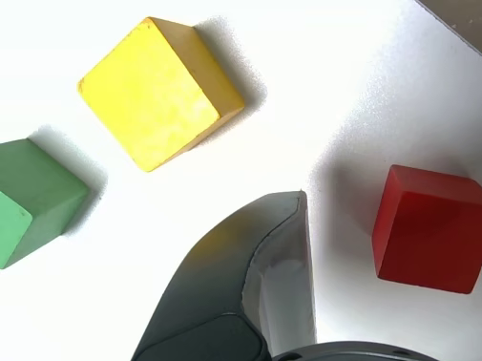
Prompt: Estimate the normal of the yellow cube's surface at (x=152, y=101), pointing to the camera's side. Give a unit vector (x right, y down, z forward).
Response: x=-0.24, y=0.29, z=-0.93

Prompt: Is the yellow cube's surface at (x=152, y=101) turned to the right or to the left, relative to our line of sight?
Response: to the left

